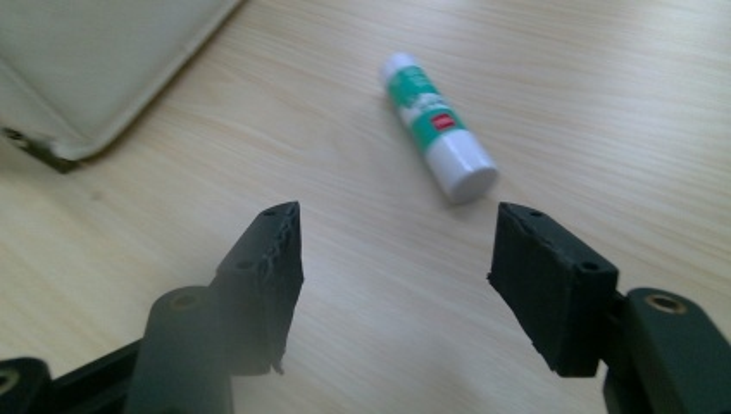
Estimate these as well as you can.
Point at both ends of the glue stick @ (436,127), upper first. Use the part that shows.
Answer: (390,57) and (480,196)
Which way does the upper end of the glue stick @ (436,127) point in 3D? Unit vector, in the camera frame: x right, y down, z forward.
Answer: (-0.31, -0.76, 0.57)
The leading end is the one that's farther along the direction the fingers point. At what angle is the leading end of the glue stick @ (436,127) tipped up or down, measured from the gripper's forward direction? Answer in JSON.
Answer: {"direction": "up", "degrees": 36}
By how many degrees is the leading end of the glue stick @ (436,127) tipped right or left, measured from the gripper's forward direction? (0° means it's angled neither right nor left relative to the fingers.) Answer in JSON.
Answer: {"direction": "left", "degrees": 22}
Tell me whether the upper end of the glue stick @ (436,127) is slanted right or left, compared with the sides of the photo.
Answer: Left.
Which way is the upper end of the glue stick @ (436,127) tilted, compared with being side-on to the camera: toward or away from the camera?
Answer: Away.
